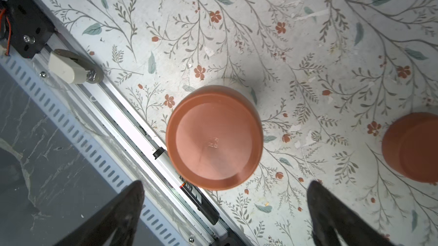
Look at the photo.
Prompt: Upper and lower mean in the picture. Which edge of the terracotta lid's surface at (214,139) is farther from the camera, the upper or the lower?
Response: The lower edge

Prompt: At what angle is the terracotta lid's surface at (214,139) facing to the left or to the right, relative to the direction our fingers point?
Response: 4 degrees to the left

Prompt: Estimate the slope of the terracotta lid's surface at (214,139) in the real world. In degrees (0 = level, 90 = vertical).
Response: 2 degrees

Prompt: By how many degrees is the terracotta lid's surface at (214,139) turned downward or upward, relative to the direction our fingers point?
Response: 16 degrees upward

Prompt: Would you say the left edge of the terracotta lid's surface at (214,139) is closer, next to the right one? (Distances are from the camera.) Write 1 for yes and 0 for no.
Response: 0

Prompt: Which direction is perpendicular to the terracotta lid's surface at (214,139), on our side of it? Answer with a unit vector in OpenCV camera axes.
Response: (-0.12, 0.32, -0.94)

